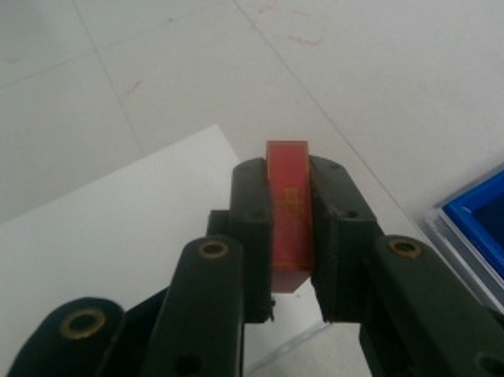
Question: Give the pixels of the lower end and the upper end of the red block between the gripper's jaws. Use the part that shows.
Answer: (295, 292) and (288, 141)

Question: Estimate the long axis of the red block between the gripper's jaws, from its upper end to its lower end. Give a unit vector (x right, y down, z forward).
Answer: x=0.00, y=0.91, z=-0.42

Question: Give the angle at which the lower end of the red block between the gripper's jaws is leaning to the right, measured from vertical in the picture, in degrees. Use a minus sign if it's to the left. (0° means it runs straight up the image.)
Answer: 3

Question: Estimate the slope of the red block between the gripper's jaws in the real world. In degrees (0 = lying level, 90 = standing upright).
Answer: 1°

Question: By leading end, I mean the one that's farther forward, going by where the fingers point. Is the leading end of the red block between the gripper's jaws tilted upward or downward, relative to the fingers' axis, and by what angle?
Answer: 44° up

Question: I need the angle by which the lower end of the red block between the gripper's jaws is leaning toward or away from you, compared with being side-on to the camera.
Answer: 22° toward

